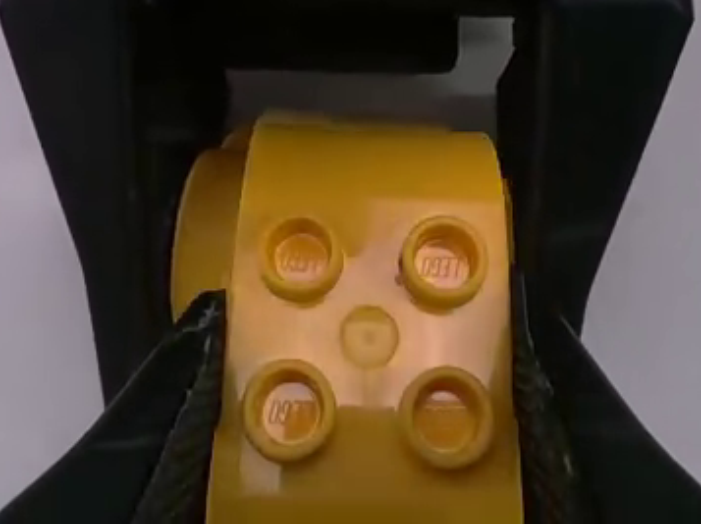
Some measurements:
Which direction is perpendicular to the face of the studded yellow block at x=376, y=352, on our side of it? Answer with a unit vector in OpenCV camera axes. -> [-0.02, -0.22, -0.98]
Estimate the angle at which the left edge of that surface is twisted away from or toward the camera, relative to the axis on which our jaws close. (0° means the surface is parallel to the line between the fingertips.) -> 1° away from the camera.
